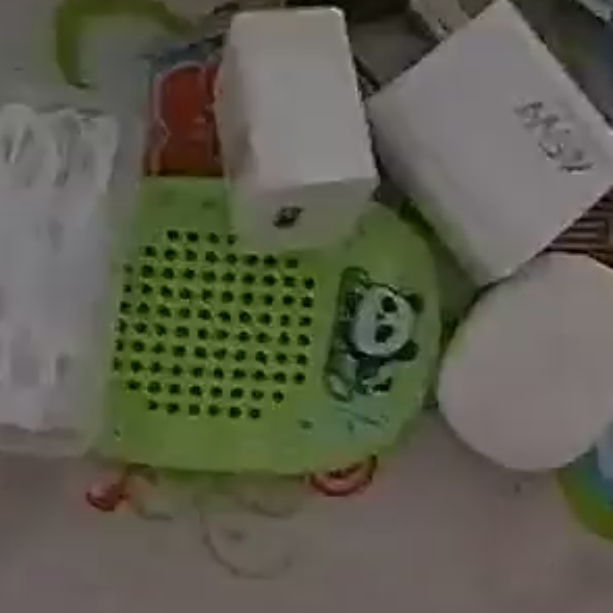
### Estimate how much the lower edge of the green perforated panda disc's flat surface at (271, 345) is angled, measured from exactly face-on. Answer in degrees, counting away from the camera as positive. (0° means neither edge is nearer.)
0

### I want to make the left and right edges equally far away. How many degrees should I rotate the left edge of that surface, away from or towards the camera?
turn it 8 degrees away from the camera

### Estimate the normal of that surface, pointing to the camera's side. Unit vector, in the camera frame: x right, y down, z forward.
x=0.17, y=-0.03, z=-0.98

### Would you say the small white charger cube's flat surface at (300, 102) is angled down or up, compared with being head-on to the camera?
up

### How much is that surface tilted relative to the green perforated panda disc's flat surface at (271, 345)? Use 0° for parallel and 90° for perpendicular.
18 degrees

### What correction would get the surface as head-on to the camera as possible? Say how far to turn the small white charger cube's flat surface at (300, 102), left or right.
turn it 7 degrees left

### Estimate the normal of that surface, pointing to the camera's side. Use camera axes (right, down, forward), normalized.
x=0.12, y=-0.34, z=-0.93

